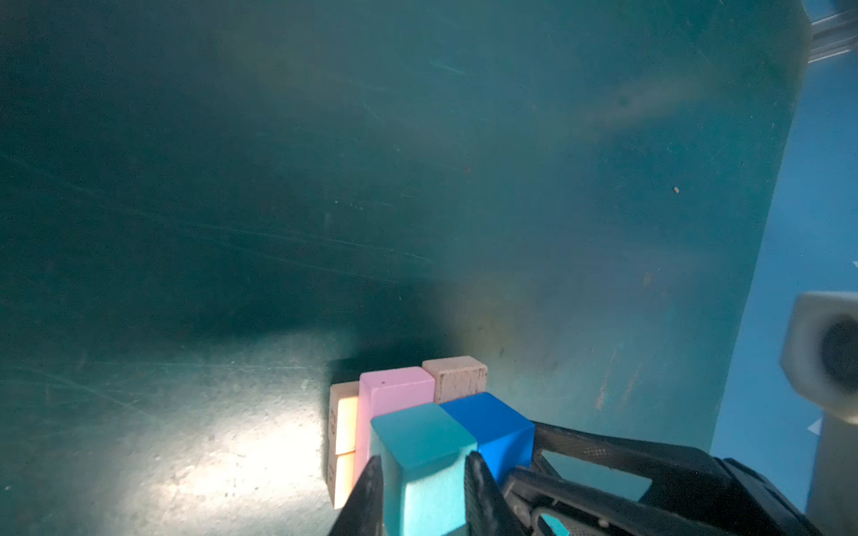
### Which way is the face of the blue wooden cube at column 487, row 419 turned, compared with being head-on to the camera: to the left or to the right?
right

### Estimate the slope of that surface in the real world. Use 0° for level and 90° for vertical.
81°

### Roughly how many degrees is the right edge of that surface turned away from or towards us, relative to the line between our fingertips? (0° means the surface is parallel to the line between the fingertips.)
away by 10°

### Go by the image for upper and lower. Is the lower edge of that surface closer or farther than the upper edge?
closer

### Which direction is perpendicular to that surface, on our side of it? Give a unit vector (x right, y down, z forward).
[0.17, -0.96, -0.22]

